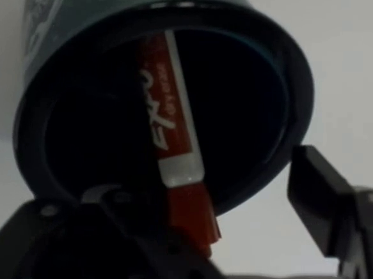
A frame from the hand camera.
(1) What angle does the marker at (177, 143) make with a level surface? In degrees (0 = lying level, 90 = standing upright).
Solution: 44 deg
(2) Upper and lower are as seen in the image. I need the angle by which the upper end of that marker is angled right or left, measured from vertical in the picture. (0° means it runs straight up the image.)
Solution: 13 deg left
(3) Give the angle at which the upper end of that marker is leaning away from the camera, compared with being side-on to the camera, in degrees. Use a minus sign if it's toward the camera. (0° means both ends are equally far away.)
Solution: -2
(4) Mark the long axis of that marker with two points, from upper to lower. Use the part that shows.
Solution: (152, 34) and (203, 257)
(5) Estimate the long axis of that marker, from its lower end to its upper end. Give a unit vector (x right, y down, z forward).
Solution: [-0.22, -0.98, -0.02]
